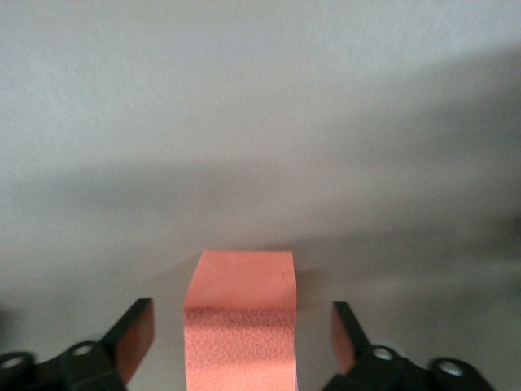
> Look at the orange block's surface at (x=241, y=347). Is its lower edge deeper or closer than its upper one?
Deeper
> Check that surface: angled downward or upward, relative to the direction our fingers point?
Downward
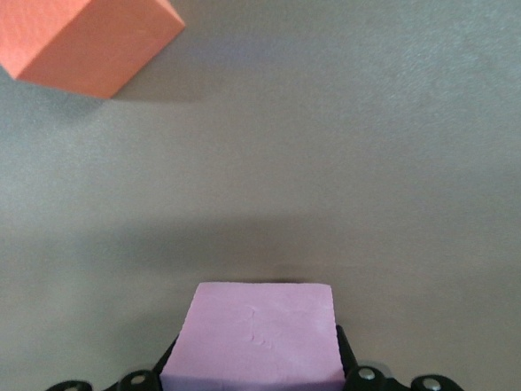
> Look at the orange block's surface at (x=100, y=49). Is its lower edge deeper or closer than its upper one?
Deeper
